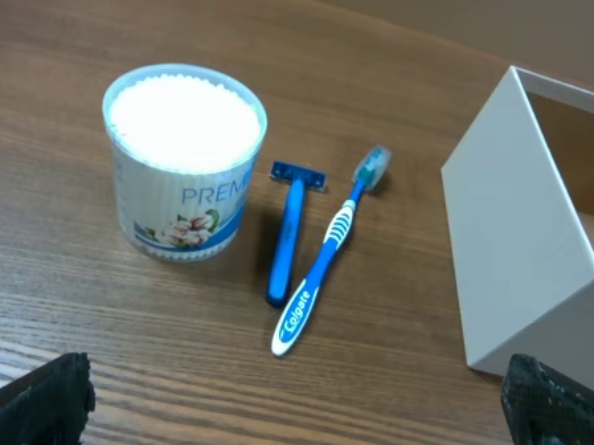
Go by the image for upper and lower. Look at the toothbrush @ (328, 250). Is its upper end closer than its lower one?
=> No
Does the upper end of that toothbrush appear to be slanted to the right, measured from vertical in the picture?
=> Yes
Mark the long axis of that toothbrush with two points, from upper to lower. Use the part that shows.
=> (381, 146) and (275, 355)
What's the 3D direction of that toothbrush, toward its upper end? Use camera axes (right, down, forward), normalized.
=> [0.40, -0.65, 0.65]
